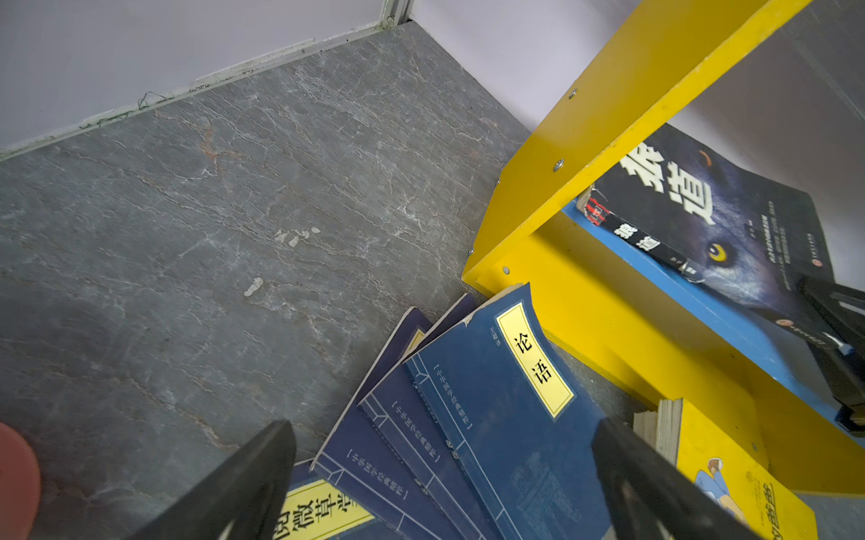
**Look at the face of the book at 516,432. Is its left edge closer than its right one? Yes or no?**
Yes

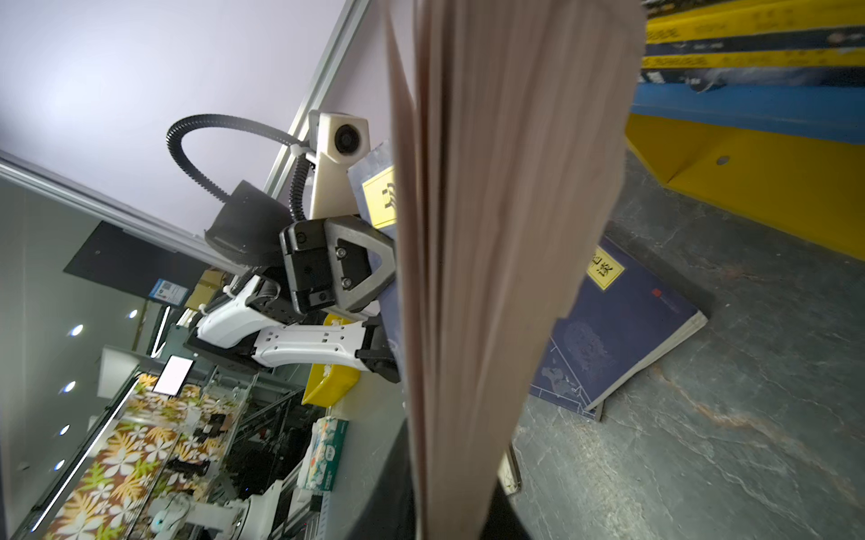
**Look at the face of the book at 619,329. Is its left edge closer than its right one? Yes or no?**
No

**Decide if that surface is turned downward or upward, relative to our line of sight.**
Up

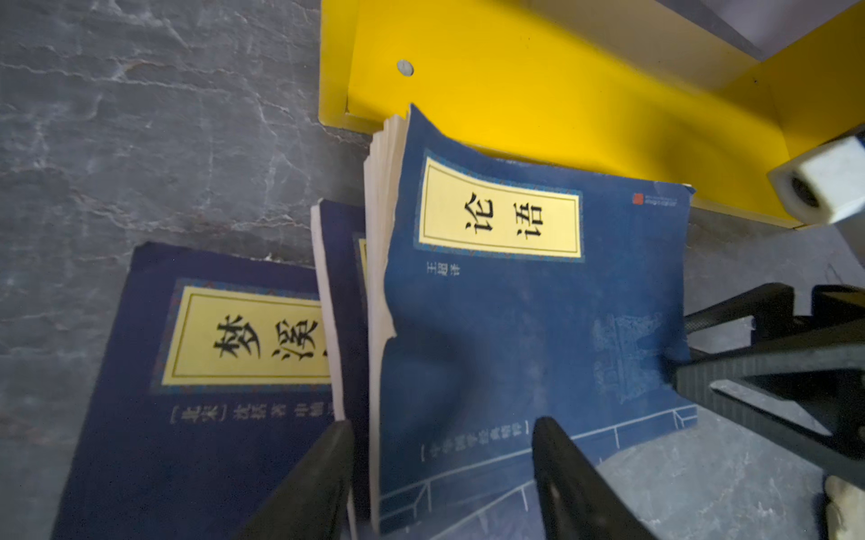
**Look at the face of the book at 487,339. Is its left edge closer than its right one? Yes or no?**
Yes

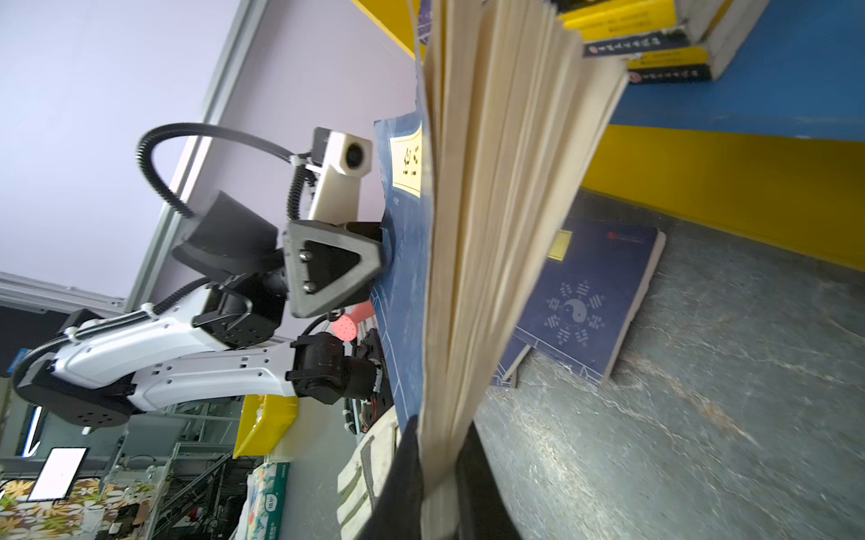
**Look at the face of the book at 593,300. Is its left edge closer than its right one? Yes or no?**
No

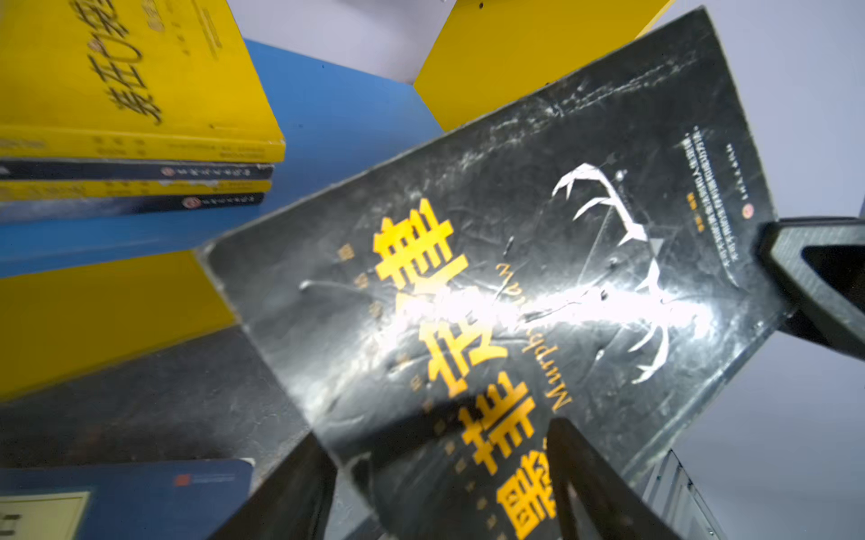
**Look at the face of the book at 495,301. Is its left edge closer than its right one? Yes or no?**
Yes

